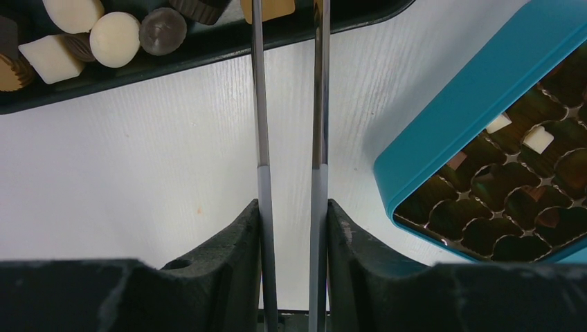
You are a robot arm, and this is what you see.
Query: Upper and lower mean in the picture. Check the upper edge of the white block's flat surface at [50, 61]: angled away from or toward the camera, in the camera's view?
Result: toward the camera
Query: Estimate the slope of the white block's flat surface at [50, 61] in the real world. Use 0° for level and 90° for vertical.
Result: 5 degrees
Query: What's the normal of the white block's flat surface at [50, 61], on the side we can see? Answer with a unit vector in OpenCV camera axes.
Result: (0.08, 0.59, -0.80)
